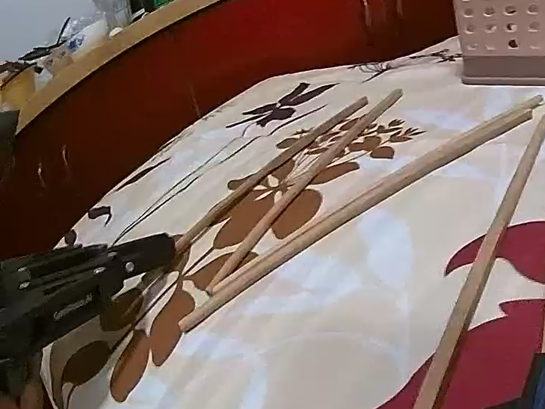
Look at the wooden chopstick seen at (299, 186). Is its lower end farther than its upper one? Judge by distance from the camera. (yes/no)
no
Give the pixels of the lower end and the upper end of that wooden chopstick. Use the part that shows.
(209, 292) and (401, 90)
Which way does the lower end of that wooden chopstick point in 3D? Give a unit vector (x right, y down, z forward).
[-0.59, 0.58, -0.56]
